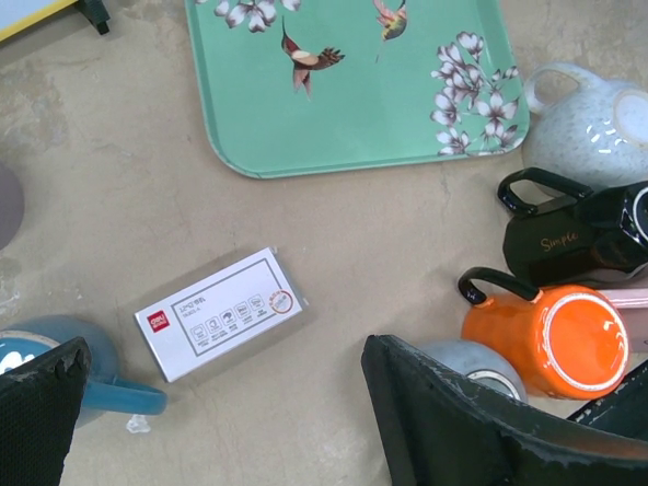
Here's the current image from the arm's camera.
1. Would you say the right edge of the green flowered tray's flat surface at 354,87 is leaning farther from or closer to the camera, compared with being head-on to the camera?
farther
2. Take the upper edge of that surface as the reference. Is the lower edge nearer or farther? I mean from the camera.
nearer
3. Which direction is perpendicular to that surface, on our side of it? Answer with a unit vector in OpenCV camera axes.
[0.30, -0.23, -0.93]
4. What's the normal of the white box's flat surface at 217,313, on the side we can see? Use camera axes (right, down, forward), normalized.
[0.29, -0.22, -0.93]
